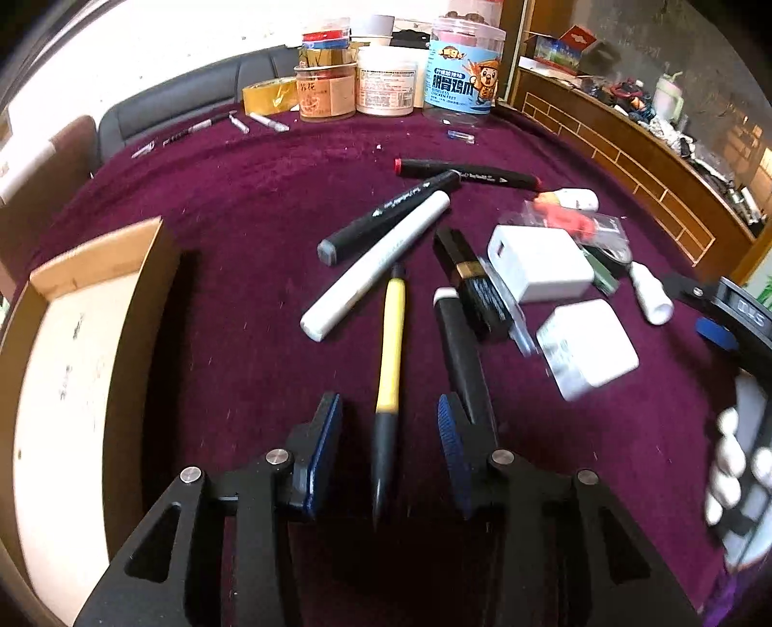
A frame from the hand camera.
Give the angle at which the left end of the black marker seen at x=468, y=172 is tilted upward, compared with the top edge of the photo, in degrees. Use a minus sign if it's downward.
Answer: 8
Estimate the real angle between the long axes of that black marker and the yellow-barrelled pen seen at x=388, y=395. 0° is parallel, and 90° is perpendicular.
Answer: 82°.
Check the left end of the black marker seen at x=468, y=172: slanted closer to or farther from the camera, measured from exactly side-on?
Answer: Closer.
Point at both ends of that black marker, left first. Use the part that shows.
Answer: x=394, y=165 and x=540, y=185
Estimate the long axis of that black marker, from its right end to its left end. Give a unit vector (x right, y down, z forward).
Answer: x=-1.00, y=0.01, z=-0.09
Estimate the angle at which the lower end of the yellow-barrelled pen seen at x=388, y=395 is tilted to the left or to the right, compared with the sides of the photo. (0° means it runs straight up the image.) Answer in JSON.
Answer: {"direction": "left", "degrees": 4}
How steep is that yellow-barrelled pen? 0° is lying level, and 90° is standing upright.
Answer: 2°.
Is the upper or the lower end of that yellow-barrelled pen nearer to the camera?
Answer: The lower end.
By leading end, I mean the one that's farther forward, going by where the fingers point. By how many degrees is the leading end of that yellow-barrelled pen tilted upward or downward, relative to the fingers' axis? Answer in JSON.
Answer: {"direction": "up", "degrees": 44}
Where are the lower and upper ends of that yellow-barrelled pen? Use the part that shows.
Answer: x=377, y=525 and x=397, y=263
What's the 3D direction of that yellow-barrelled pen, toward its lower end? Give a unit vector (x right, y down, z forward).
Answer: x=-0.08, y=0.84, z=-0.54
